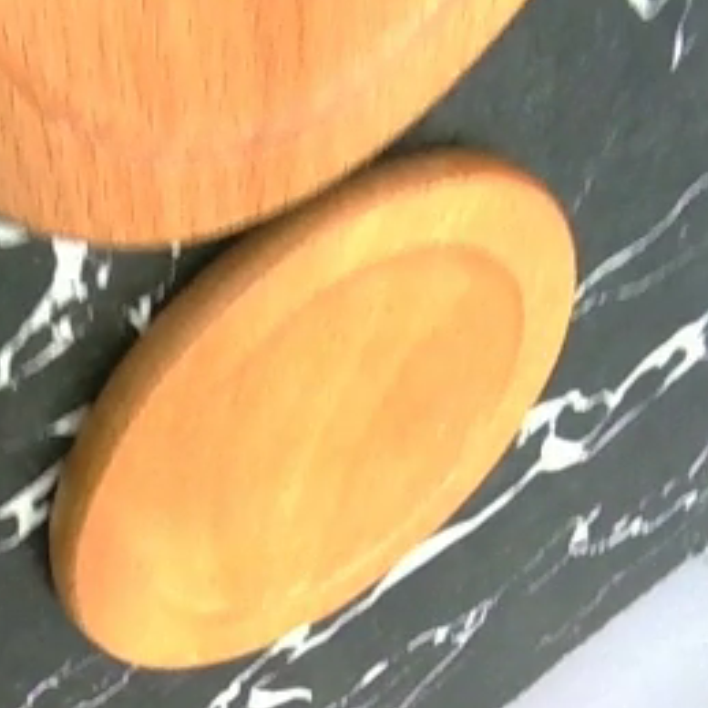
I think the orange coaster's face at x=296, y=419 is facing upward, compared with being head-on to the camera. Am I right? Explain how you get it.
Normal (right, down, forward): x=0.62, y=0.58, z=-0.53
Result: no
